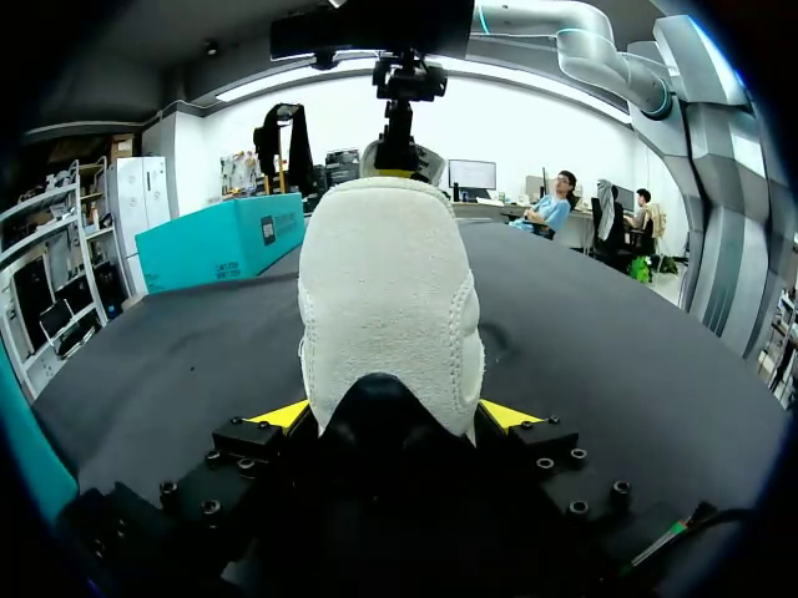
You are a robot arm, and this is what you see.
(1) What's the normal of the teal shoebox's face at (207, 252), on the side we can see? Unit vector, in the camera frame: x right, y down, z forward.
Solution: (0.06, 0.40, -0.92)
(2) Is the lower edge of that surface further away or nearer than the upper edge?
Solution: further away
